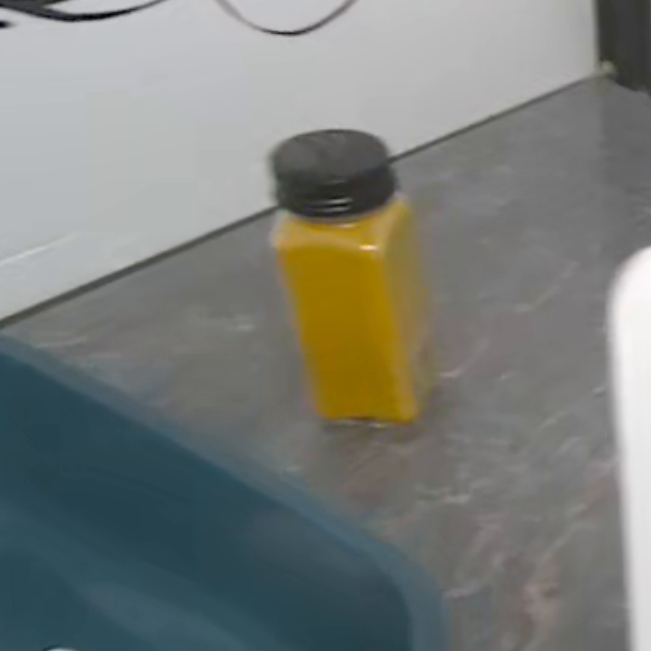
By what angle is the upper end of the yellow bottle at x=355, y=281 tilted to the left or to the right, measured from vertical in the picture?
left by 12°
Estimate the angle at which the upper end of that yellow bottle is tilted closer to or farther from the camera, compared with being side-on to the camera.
closer by 28°
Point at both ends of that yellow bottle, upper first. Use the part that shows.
x=323, y=130 and x=386, y=426
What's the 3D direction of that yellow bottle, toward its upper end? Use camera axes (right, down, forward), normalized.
(-0.18, -0.86, -0.48)
